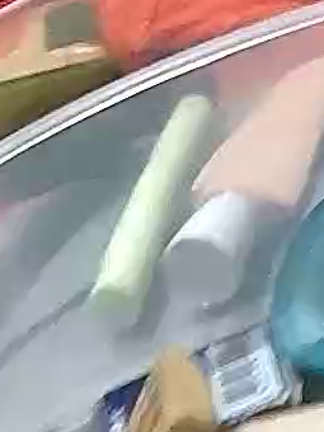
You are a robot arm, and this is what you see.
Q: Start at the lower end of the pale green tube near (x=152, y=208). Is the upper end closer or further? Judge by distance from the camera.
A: closer
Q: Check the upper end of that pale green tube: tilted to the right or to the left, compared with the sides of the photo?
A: right
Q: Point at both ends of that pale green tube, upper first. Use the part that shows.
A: (x=207, y=97) and (x=105, y=323)
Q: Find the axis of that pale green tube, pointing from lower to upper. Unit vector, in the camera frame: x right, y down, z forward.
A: x=0.38, y=-0.82, z=-0.42
